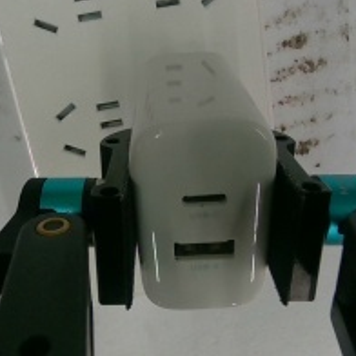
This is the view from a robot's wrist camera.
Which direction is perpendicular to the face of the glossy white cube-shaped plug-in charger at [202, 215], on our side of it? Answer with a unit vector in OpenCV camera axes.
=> [0.08, 0.44, -0.89]
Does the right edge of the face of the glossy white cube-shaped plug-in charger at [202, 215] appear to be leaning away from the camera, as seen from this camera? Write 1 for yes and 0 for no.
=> 1
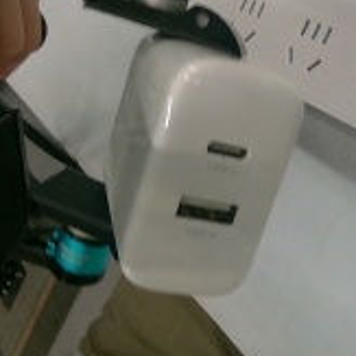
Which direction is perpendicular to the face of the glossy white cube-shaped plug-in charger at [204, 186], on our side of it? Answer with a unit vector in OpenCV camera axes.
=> [0.14, 0.37, -0.92]
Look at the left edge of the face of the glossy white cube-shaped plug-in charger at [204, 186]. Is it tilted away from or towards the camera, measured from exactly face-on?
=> towards
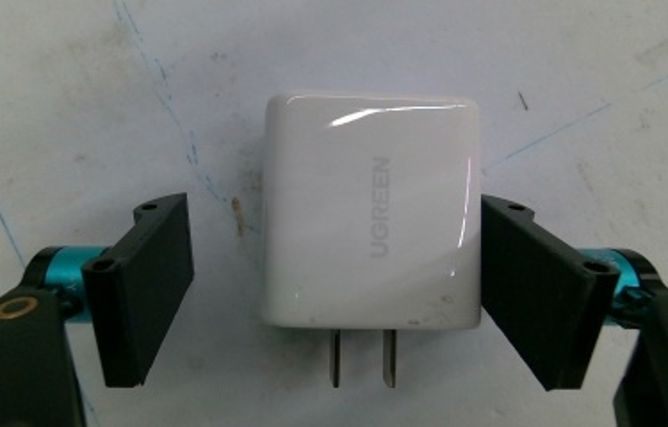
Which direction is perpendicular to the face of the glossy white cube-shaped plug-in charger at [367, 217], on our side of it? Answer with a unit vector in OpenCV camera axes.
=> [0.13, -0.05, -0.99]
